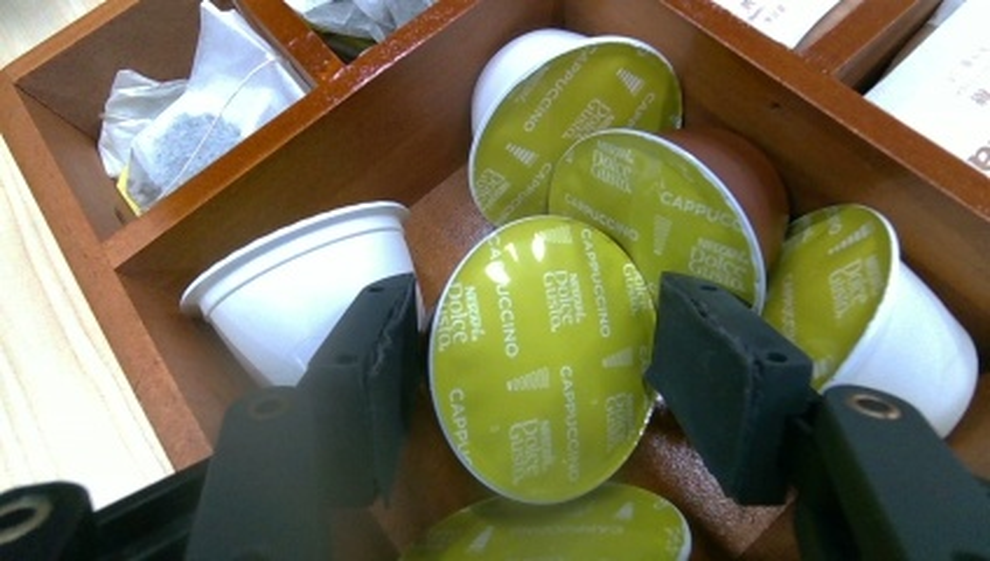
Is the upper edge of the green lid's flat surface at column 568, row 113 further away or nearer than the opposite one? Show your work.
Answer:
Normal (right, down, forward): (0.30, 0.68, -0.67)
Result: Nearer
